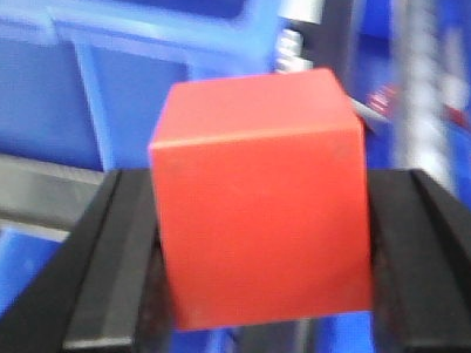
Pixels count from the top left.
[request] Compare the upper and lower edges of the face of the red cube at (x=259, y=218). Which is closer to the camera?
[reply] Upper
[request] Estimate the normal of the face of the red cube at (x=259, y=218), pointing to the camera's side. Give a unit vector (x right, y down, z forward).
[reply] [0.01, 0.59, -0.80]
